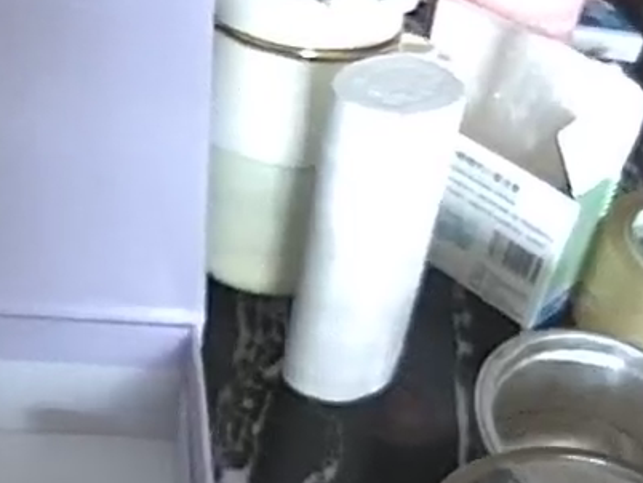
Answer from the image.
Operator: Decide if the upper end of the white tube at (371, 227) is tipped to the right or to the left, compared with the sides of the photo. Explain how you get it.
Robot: Ends: upper (403, 50); lower (334, 403)
Result: to the right
